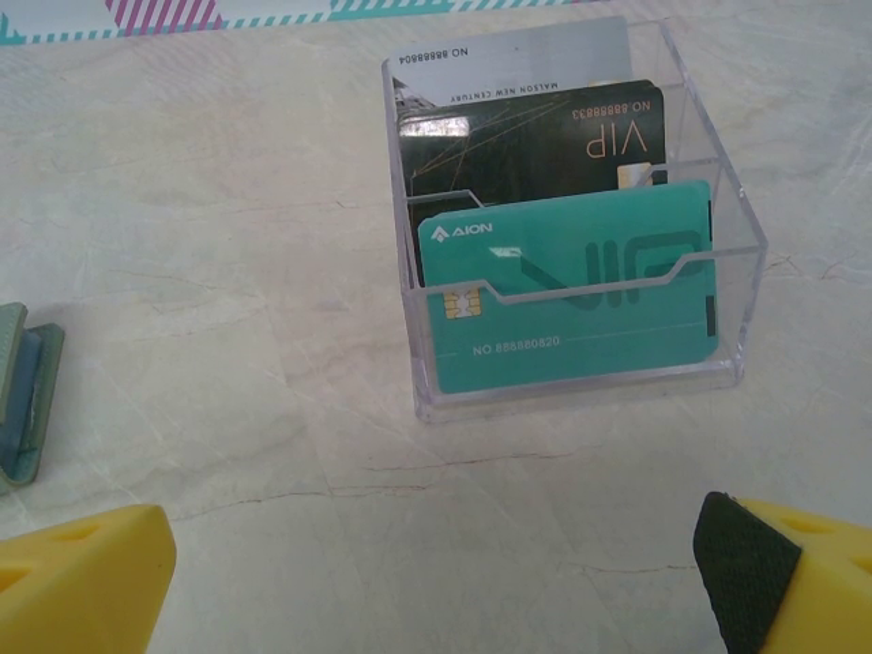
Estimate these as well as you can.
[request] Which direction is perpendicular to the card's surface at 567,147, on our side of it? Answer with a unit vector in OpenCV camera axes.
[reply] x=-0.04, y=0.15, z=-0.99
